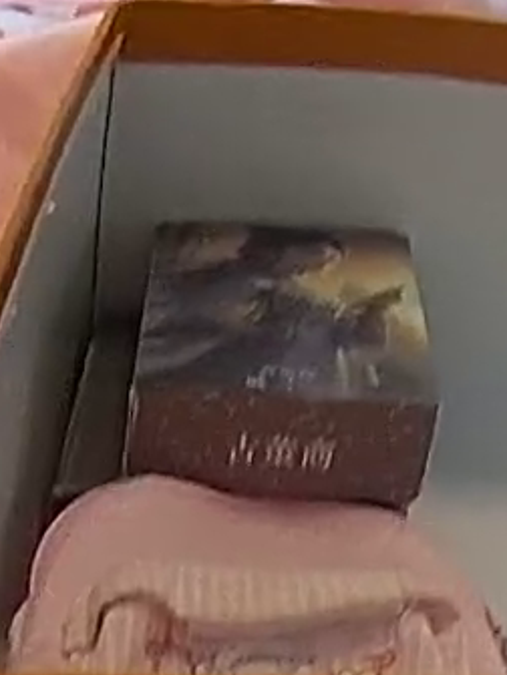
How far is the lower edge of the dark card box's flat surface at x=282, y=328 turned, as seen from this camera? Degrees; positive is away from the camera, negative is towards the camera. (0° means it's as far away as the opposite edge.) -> -62
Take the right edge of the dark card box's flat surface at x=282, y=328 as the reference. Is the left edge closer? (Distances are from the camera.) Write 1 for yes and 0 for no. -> 1
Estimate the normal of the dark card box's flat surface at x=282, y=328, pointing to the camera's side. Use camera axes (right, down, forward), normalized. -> x=0.12, y=-0.87, z=-0.47
